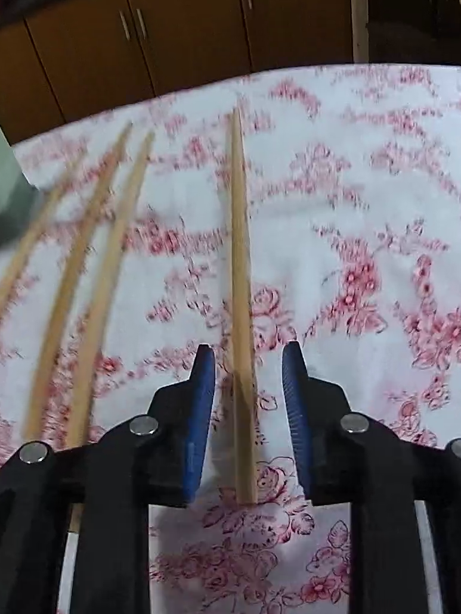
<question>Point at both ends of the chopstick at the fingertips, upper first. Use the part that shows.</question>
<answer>(235, 108) and (247, 504)</answer>
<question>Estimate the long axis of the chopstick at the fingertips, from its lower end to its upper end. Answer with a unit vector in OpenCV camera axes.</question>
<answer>[-0.01, -0.83, 0.56]</answer>
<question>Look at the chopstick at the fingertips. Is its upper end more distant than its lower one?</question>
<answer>yes</answer>
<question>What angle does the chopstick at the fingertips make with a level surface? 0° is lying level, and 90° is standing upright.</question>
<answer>1 degree</answer>
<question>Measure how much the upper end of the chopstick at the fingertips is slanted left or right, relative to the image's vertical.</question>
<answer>left by 2 degrees</answer>
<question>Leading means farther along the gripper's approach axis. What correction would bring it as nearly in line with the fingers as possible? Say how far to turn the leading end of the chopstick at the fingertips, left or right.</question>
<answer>turn it right by 3 degrees</answer>
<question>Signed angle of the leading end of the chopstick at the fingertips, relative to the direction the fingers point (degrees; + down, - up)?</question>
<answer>-34</answer>
